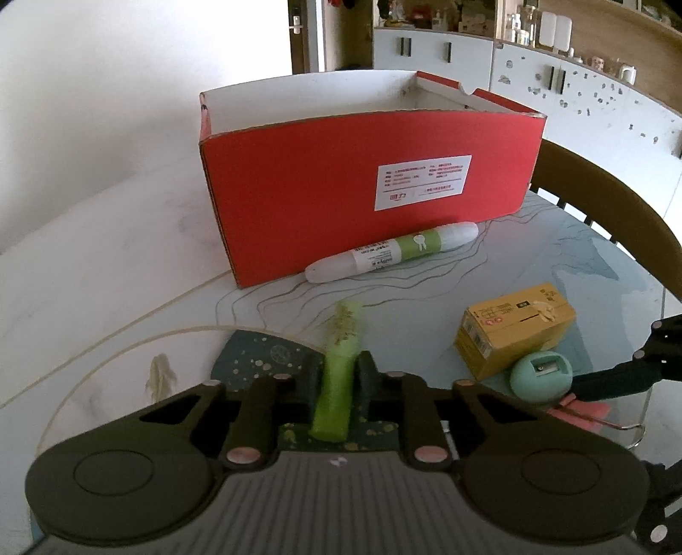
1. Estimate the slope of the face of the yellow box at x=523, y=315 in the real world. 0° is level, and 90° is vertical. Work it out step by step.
Normal (right, down, forward): x=-0.02, y=-0.72, z=-0.69
Up: x=-0.01, y=-0.72, z=-0.70
Result: 1 deg
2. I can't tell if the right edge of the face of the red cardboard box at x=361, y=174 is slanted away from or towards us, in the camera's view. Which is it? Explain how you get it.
Normal (right, down, forward): x=0.38, y=0.68, z=-0.63
Result: Away from us
